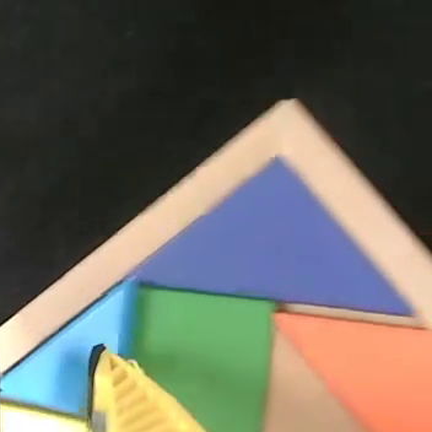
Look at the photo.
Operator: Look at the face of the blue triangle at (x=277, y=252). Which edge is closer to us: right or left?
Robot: Left
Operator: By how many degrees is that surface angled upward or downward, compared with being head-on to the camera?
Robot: 3 deg up
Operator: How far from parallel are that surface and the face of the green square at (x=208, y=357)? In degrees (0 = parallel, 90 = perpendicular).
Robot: 2 deg
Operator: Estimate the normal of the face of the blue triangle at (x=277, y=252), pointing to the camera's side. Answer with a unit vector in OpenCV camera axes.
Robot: (0.14, -0.11, -0.98)
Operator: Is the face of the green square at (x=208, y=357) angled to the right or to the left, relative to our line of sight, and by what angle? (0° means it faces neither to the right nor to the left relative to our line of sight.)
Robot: 5 deg right
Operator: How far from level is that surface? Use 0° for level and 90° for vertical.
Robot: 4 deg
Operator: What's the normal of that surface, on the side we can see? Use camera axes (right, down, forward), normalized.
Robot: (0.11, -0.12, -0.99)
